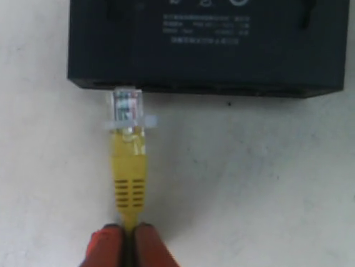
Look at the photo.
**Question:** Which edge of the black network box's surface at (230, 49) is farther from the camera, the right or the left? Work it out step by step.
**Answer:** Normal (right, down, forward): (0.12, -0.01, -0.99)
Result: right

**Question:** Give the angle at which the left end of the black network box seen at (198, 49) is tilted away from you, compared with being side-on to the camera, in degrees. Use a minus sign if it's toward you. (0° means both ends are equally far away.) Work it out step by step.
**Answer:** Ends: left (67, 47); right (350, 51)
Axis, right to left (right, down, forward): (-0.99, -0.03, -0.10)
Result: -10

